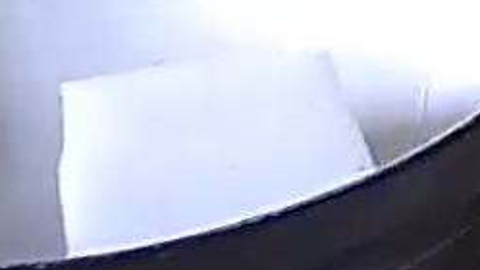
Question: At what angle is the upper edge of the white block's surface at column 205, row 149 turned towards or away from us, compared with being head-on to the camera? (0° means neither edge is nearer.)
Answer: 37° away.

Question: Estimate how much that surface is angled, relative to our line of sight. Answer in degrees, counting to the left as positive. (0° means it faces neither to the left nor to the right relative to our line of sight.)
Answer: 5

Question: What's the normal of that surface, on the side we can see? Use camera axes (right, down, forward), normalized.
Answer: x=-0.05, y=-0.61, z=-0.79

